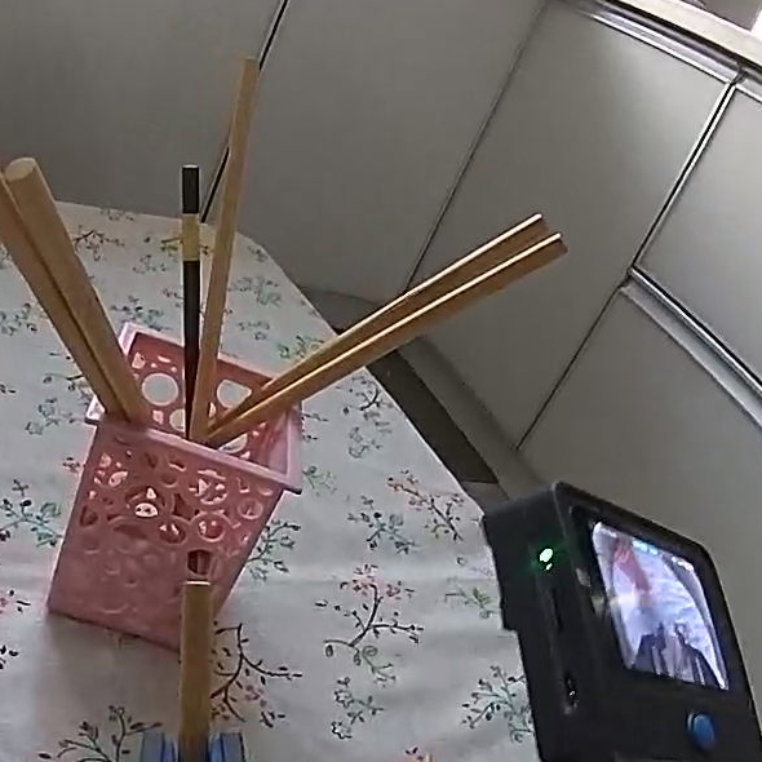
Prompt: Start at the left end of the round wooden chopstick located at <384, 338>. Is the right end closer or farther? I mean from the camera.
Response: closer

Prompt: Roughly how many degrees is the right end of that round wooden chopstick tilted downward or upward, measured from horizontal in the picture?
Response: 28 degrees up

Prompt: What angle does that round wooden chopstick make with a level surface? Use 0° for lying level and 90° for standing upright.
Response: 57 degrees

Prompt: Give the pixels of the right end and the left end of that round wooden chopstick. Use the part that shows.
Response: <564, 244> and <205, 437>

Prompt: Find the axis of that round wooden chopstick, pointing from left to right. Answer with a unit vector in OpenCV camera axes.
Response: x=0.86, y=-0.46, z=-0.20

